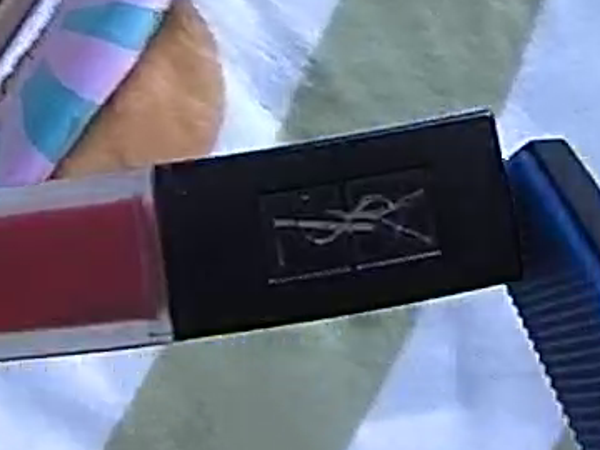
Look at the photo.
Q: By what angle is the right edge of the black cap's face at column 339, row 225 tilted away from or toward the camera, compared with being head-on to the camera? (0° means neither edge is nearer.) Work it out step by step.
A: Normal (right, down, forward): x=0.03, y=-0.05, z=-1.00
Result: 4 deg away
